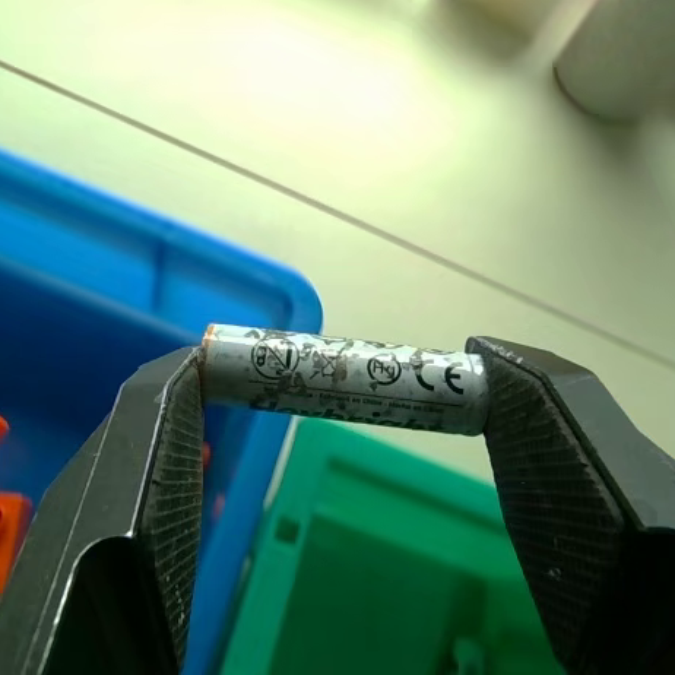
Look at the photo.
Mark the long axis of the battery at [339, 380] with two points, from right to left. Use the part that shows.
[487, 401] and [200, 360]

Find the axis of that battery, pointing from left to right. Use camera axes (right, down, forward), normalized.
[0.99, 0.13, 0.01]

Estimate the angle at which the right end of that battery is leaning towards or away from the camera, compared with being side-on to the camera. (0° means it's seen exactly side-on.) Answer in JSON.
{"direction": "away", "degrees": 2}

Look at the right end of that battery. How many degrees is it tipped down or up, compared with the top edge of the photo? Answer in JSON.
{"direction": "down", "degrees": 8}

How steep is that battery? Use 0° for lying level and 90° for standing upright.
17 degrees

